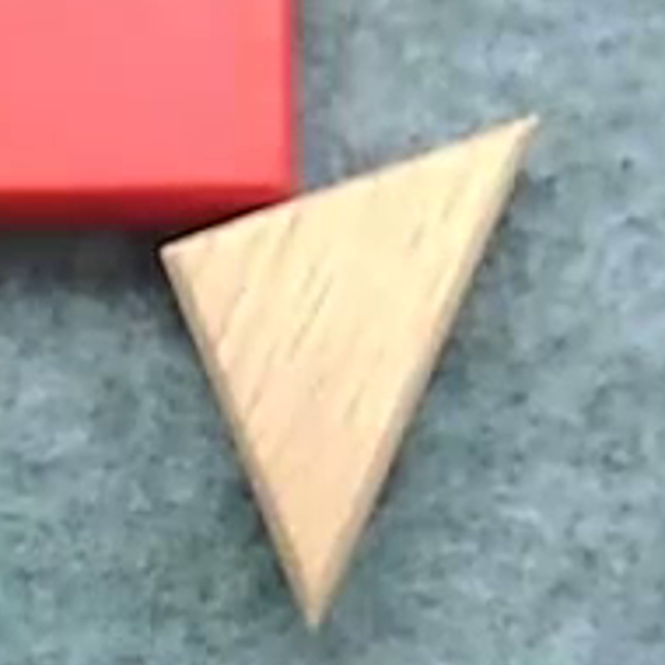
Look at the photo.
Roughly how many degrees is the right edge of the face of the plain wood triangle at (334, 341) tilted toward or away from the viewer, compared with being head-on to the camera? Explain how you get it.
Normal (right, down, forward): (0.00, -0.22, -0.98)
Result: 0°.
